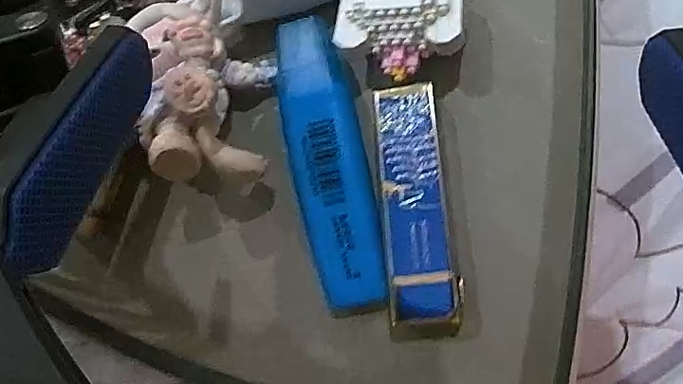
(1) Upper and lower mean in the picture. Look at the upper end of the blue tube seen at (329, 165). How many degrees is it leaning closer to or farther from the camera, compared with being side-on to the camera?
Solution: 11 deg farther from the camera
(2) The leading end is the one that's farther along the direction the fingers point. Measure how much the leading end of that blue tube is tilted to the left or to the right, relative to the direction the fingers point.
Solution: 16 deg to the left
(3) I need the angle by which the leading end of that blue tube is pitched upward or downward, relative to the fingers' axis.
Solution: 37 deg upward
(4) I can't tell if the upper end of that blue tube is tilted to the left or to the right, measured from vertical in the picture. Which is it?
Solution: to the left
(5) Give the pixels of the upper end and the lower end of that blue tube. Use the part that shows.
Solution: (301, 16) and (362, 310)
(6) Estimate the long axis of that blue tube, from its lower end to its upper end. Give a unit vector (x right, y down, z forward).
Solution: x=-0.19, y=-0.97, z=0.12
